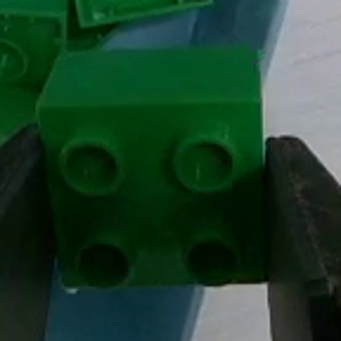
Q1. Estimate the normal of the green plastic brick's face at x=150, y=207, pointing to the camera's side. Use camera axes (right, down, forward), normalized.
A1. [-0.06, 0.49, -0.87]

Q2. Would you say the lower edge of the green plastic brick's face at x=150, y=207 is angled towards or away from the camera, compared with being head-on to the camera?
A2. Away.

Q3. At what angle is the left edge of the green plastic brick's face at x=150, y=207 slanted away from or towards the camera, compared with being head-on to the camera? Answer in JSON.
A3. {"direction": "away", "degrees": 6}

